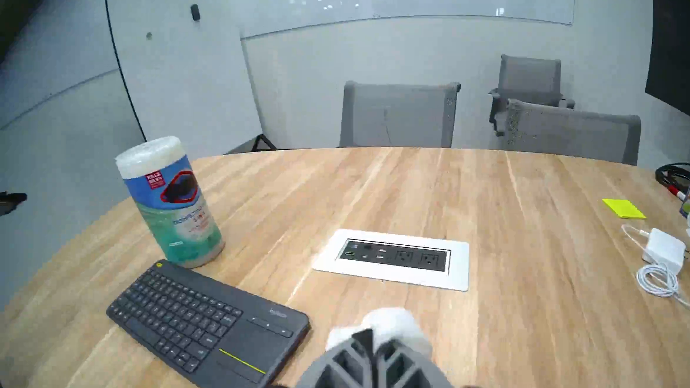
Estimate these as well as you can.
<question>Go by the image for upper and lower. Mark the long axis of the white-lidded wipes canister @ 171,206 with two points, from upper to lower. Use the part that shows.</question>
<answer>145,142 and 199,265</answer>
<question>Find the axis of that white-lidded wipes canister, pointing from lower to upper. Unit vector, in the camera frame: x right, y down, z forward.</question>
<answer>[-0.09, -0.91, -0.41]</answer>
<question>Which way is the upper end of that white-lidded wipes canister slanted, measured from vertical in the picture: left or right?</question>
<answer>Left.</answer>
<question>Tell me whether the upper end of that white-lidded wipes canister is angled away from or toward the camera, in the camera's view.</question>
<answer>Toward the camera.</answer>
